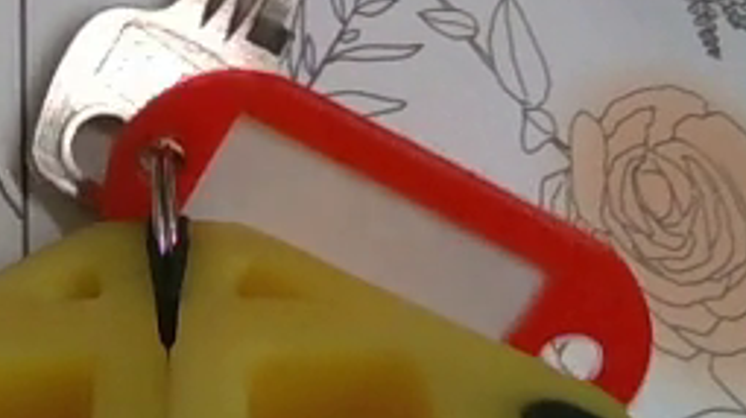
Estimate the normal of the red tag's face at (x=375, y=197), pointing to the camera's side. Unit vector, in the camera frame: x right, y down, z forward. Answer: (0.10, 0.16, -0.98)
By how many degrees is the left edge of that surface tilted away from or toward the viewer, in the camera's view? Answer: 6° toward the viewer
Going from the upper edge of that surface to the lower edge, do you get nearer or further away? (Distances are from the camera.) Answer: Further away
